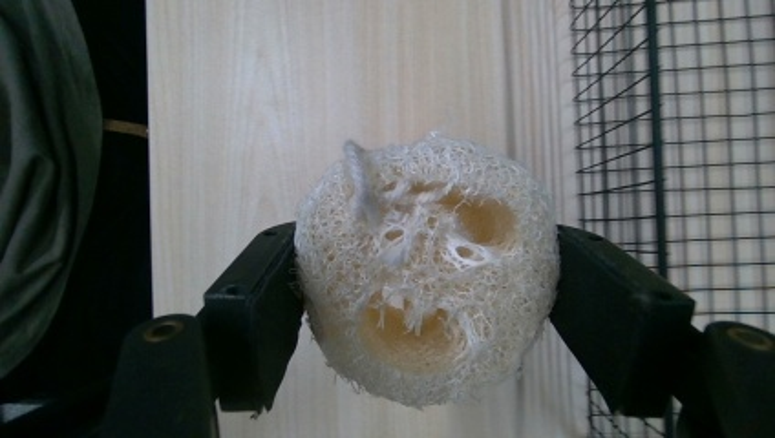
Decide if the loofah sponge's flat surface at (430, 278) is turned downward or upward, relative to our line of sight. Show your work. Normal (right, down, forward): x=0.05, y=0.15, z=-0.99
Result: Down
